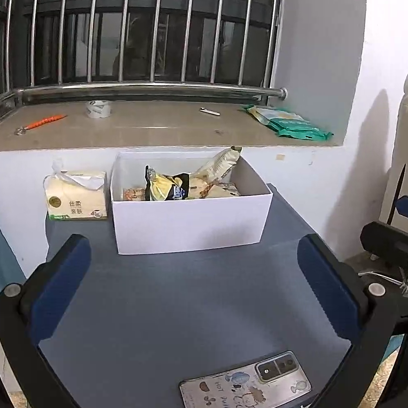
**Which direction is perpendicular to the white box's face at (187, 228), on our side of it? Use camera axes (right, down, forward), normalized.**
[0.25, 0.57, -0.78]

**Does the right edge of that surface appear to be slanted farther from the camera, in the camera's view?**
yes

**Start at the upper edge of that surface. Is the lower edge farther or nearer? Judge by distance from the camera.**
farther

